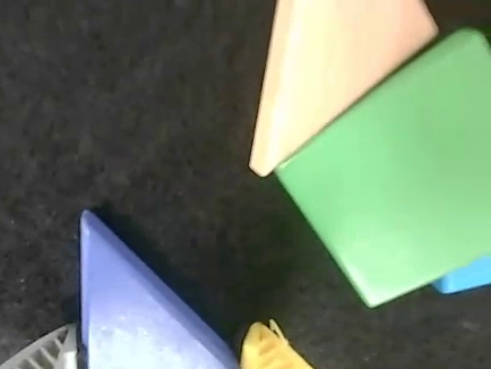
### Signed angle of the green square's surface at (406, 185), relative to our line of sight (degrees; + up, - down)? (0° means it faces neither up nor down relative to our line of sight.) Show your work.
Normal (right, down, forward): (0.15, 0.27, -0.95)
Result: -18

